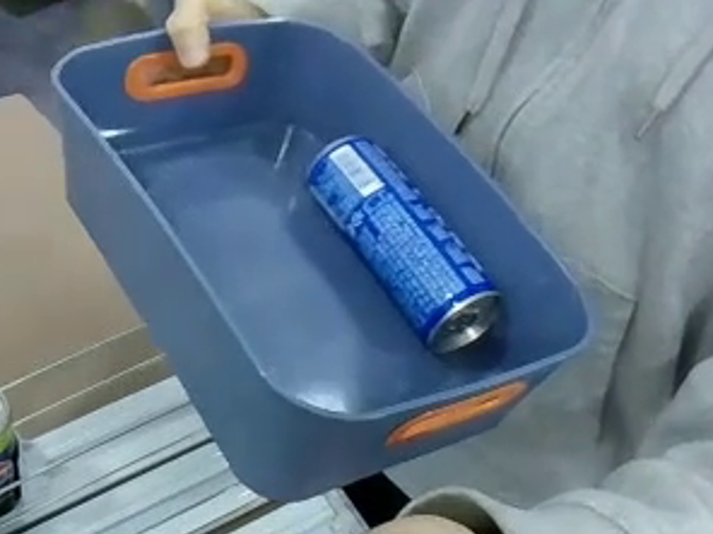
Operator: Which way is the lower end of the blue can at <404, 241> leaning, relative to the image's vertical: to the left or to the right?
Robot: Right.
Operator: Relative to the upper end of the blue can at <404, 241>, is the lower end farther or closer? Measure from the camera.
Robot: Closer.
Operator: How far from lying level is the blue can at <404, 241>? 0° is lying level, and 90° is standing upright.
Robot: 1 deg.
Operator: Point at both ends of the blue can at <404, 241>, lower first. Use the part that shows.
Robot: <478, 339> and <326, 148>
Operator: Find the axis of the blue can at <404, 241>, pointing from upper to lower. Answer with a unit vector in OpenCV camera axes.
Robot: (0.52, 0.71, -0.48)
